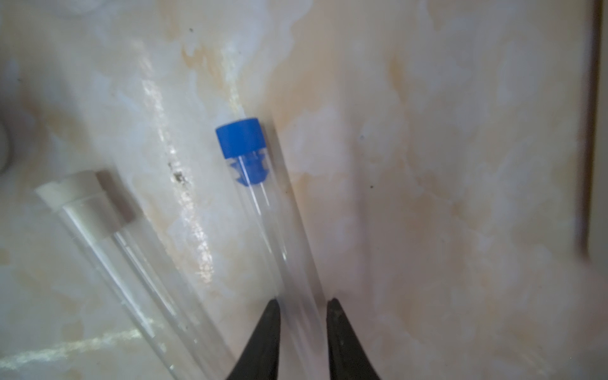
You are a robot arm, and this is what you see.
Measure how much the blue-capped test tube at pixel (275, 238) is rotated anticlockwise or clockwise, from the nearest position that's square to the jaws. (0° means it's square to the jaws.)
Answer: 17 degrees anticlockwise
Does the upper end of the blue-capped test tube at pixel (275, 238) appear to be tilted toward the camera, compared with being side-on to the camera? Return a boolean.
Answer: true
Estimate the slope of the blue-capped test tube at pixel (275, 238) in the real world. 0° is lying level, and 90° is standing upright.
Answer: 2 degrees
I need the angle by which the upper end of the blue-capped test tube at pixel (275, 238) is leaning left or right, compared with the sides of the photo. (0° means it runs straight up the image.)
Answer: 19 degrees left
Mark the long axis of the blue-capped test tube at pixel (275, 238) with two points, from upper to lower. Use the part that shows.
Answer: (235, 121) and (324, 377)
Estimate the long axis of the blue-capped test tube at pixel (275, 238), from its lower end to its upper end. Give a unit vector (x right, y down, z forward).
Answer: (-0.29, -0.92, -0.25)
